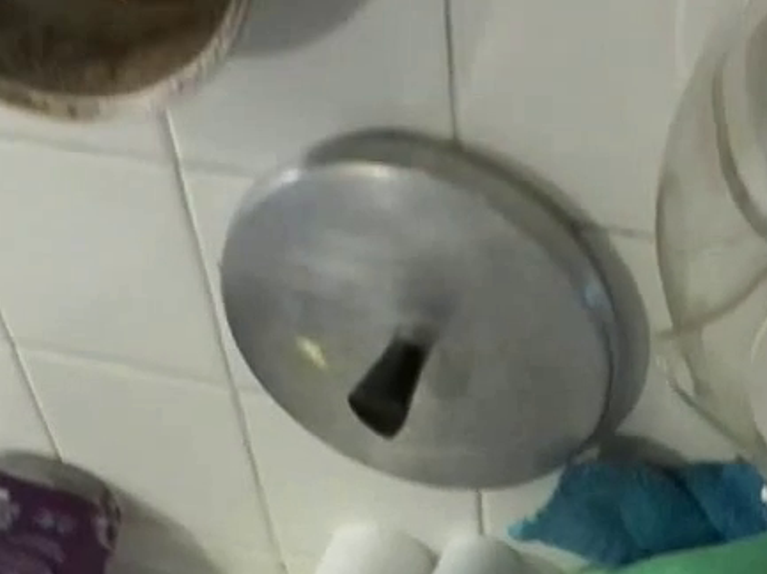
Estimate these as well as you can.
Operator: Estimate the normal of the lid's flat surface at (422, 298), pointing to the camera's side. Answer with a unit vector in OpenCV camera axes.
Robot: [-0.34, 0.60, -0.73]
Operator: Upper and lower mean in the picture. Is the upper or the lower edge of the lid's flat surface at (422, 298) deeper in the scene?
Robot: lower
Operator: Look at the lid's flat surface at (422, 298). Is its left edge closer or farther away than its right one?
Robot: farther away
